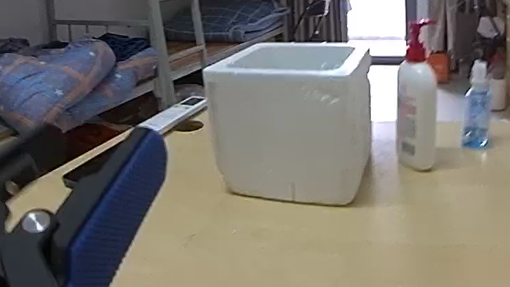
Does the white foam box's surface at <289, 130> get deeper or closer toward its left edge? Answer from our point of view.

deeper

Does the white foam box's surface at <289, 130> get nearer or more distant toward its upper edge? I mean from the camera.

nearer

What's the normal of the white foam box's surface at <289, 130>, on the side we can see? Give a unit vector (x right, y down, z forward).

(-0.37, 0.40, -0.84)

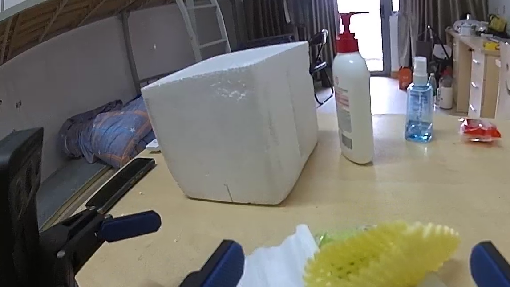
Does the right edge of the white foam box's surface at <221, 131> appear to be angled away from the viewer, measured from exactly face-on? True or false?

false

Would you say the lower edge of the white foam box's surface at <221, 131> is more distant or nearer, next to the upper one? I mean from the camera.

more distant

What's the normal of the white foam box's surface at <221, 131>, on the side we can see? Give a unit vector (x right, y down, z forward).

(-0.43, 0.46, -0.78)

